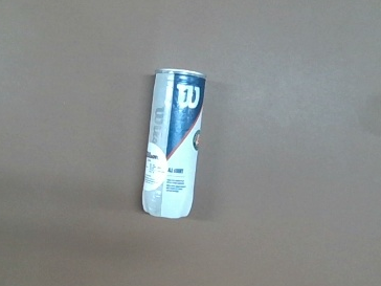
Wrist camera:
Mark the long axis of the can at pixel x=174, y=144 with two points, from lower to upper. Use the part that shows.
x=166, y=217 and x=181, y=70
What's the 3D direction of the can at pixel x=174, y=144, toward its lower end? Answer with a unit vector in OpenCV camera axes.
x=-0.10, y=0.99, z=0.06
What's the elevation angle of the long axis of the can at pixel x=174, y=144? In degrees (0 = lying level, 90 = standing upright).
1 degree
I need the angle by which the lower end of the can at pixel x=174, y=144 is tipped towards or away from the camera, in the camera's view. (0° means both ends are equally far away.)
4 degrees away from the camera
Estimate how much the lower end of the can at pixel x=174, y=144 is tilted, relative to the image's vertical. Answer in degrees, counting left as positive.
6
